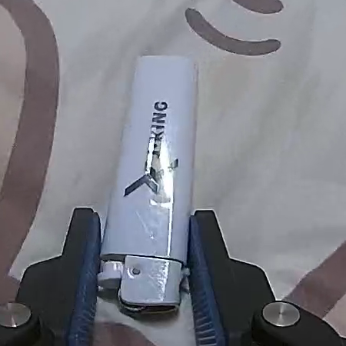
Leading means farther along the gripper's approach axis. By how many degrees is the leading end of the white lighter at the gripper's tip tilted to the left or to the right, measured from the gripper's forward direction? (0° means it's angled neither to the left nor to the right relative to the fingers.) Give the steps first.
Ends: upper (166, 55); lower (140, 314)
Axis, lower to upper (right, down, forward): [0.06, -0.84, 0.54]
Fingers: [-0.06, -0.39, 0.92]
Result: right by 7°
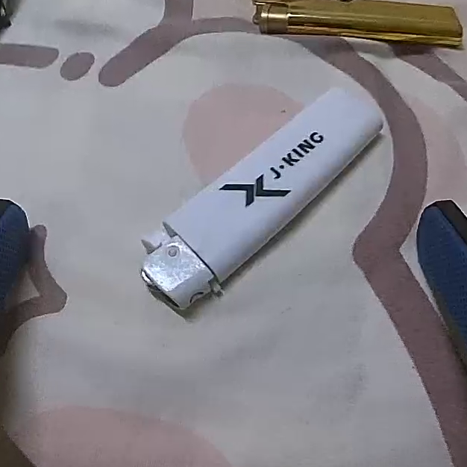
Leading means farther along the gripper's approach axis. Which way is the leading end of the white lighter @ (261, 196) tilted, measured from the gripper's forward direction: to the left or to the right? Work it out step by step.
Ends: right (366, 94); left (152, 290)
Axis, left to right (right, down, forward): [0.71, -0.65, 0.26]
Fingers: [-0.02, -0.57, 0.82]
Result: right
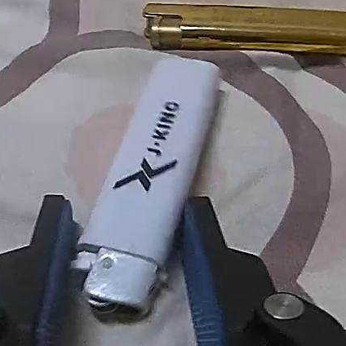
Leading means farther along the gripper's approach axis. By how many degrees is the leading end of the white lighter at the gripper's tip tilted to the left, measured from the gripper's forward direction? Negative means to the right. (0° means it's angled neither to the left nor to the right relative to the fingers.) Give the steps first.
Ends: upper (189, 56); lower (104, 311)
Axis, lower to upper (right, down, forward): [0.24, -0.81, 0.54]
Fingers: [-0.09, -0.42, 0.90]
Result: -20
